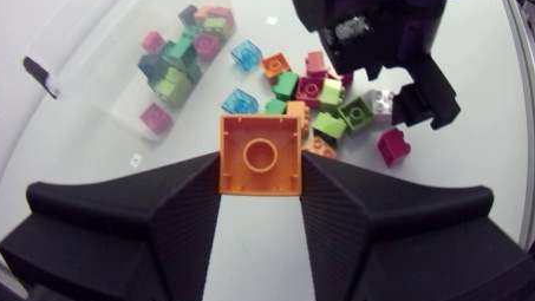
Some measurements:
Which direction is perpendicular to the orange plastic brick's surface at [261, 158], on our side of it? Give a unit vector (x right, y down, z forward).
x=0.03, y=0.00, z=-1.00
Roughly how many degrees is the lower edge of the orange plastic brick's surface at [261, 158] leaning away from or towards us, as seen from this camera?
2° away
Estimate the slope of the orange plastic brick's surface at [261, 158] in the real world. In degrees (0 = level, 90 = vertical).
24°
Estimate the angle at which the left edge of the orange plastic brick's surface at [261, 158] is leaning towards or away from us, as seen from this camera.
0°
